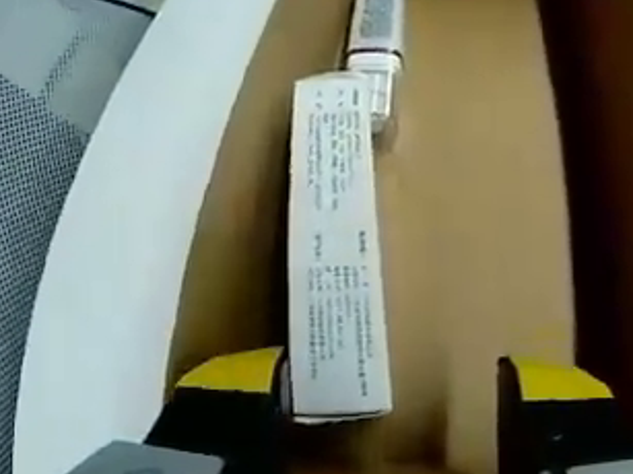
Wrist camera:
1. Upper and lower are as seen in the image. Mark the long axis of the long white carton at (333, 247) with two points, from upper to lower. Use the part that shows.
(331, 72) and (343, 421)
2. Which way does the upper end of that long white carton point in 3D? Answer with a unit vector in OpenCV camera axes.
(0.00, -0.92, 0.40)
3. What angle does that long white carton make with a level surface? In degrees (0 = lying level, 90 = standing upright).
3°
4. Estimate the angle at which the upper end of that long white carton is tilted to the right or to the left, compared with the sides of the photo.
2° to the left
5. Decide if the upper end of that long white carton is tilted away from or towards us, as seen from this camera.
Away from us
